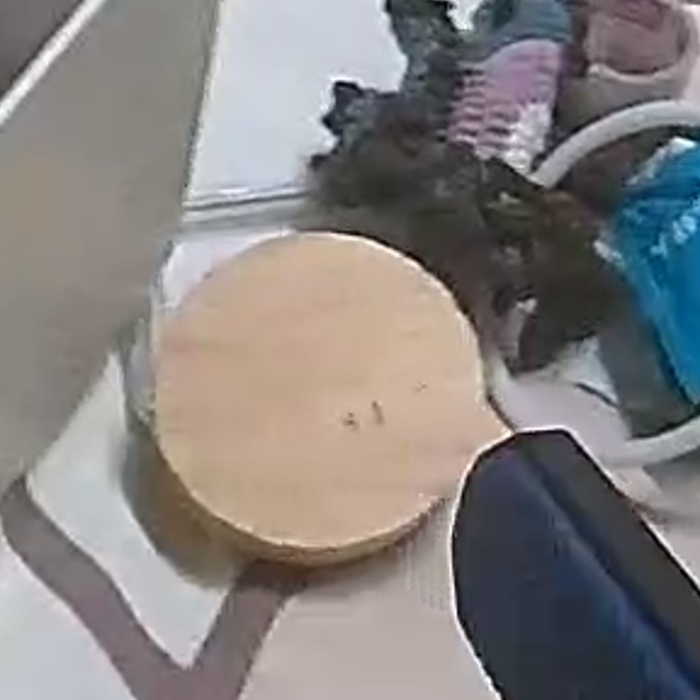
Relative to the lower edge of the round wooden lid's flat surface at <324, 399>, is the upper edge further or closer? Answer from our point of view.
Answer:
further
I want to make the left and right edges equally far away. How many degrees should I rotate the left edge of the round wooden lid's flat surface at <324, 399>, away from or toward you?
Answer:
turn it 5° away from me
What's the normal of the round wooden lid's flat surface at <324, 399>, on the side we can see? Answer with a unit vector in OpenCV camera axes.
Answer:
x=0.10, y=-0.36, z=-0.93
